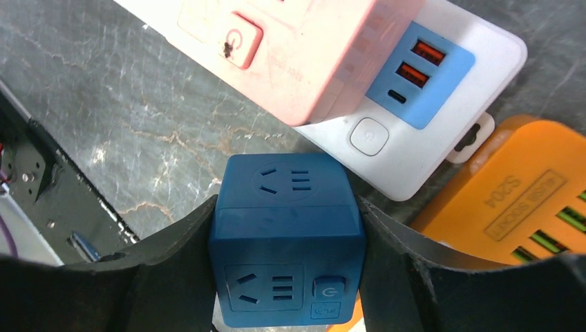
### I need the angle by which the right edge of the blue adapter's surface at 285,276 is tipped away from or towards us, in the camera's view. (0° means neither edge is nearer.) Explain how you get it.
Normal (right, down, forward): (0.04, 0.52, -0.85)
Result: 2° away from us.

